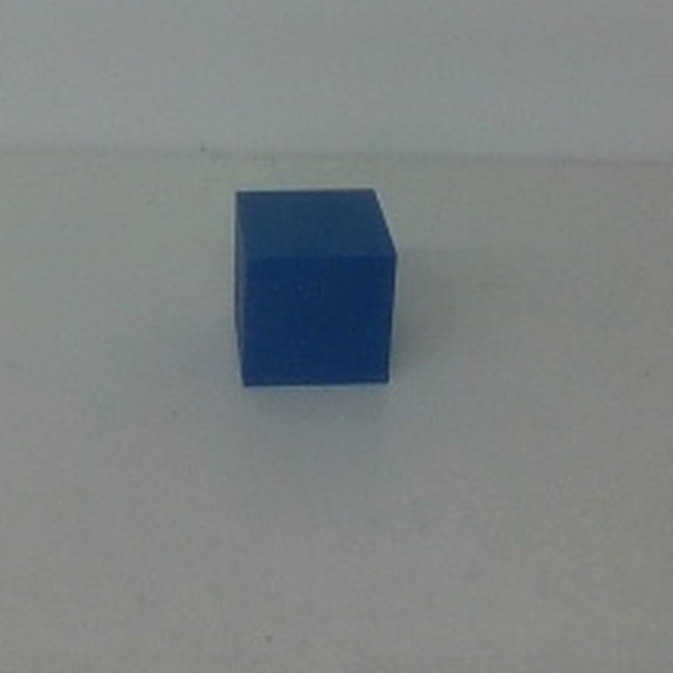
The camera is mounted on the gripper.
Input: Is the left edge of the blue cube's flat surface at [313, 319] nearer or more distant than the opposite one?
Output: Nearer.
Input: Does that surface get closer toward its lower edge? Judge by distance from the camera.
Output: No.
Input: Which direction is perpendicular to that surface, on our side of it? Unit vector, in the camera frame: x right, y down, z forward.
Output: [0.14, 0.62, -0.77]
